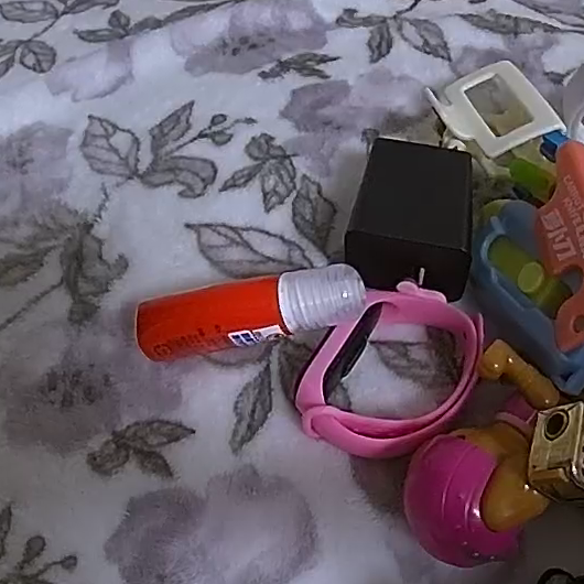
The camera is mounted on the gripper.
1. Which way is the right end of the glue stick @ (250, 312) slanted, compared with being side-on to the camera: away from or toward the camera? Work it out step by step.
Ends: right (365, 288); left (136, 339)
Axis, left to right (right, down, forward): [0.95, -0.22, -0.21]
Result: toward
